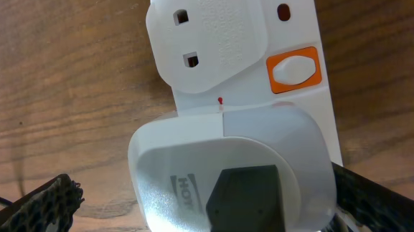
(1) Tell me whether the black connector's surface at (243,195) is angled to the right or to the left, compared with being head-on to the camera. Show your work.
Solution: Normal (right, down, forward): x=-0.20, y=-0.97, z=-0.16
Result: To the left
